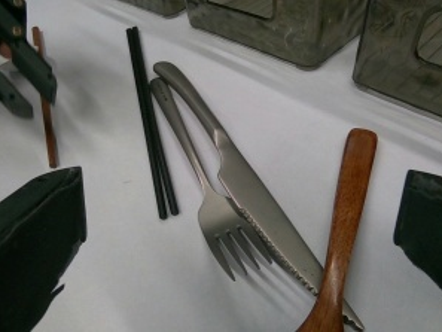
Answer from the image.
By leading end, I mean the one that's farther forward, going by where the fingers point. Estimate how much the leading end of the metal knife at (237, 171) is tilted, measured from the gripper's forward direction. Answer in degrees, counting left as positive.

23

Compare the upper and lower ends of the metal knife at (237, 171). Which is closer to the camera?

Lower

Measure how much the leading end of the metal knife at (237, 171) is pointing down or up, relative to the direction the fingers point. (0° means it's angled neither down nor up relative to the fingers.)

Up by 27°

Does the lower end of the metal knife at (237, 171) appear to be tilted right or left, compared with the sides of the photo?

Right

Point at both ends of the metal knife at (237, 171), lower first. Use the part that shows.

(313, 295) and (166, 56)

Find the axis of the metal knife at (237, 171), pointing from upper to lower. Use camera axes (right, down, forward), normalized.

x=0.39, y=0.67, z=-0.63

